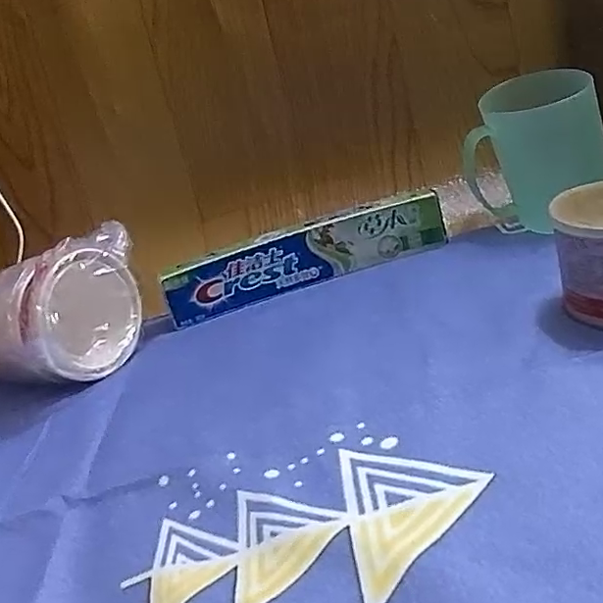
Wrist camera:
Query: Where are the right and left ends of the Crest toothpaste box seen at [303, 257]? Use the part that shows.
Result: [442, 214] and [167, 307]
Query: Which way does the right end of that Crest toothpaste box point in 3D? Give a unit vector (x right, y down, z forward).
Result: x=0.95, y=-0.32, z=-0.02
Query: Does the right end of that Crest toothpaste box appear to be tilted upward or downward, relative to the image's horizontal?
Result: Upward.
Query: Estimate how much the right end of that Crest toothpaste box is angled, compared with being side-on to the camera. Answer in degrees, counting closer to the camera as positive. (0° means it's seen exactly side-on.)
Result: 0
